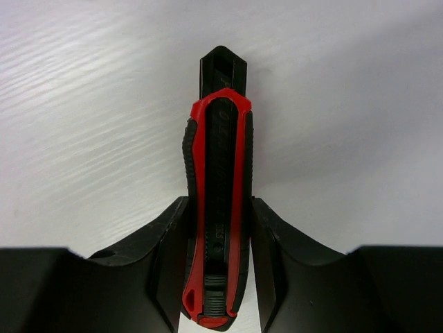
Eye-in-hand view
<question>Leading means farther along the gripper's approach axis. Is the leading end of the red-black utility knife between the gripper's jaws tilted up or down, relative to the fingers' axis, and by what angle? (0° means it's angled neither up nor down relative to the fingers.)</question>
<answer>56° up</answer>
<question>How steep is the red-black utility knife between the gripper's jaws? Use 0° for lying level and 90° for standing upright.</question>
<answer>4°</answer>
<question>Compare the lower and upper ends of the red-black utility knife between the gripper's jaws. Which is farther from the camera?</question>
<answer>lower</answer>
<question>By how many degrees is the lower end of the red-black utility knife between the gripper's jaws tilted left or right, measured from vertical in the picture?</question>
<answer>1° left</answer>
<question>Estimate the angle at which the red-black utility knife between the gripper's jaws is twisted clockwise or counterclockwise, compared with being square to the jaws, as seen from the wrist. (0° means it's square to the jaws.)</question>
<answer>2° clockwise</answer>
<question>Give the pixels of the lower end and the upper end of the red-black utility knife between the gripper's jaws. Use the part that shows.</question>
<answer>(214, 330) and (221, 46)</answer>
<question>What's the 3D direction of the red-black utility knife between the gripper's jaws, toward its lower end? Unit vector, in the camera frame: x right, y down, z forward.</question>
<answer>x=-0.03, y=0.97, z=0.26</answer>
